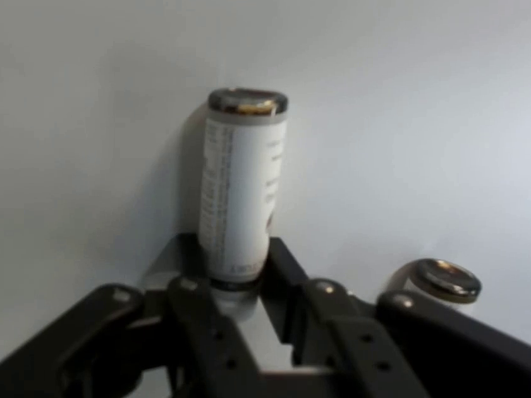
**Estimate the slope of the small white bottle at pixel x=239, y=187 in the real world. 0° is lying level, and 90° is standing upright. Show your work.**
Ends: upper x=247, y=88; lower x=232, y=284
Axis, lower to upper (right, down, forward): [0.09, -0.93, -0.36]
Up: [0.34, 0.41, -0.85]
Result: 3°

